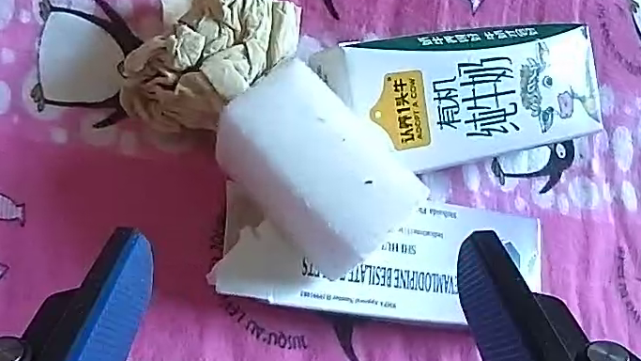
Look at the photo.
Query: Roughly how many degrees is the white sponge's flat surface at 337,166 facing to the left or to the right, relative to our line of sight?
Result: right by 18 deg
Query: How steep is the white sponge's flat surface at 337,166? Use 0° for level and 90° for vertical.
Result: 2 deg
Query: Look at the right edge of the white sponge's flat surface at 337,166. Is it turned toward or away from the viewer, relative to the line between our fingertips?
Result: away
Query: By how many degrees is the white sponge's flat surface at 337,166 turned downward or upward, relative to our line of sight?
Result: up by 24 deg
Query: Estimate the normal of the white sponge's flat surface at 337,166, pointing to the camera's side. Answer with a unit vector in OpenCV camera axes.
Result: x=0.27, y=-0.36, z=-0.89
